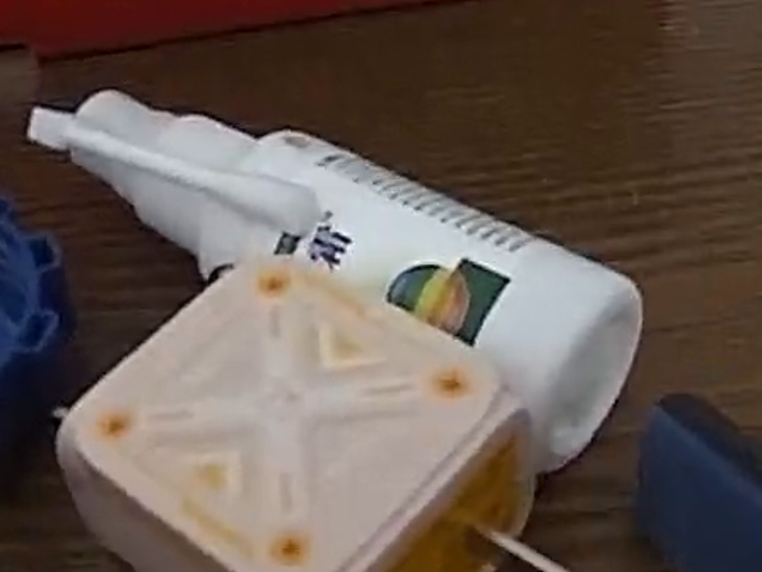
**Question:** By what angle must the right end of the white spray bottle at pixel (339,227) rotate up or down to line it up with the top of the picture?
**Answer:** Turn it 22° up

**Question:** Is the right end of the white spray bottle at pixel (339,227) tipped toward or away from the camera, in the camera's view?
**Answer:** Toward

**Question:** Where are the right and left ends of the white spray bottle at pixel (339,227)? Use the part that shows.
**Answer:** (642,346) and (37,103)

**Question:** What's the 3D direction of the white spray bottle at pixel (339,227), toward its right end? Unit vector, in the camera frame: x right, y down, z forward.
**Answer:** (0.81, 0.34, -0.48)

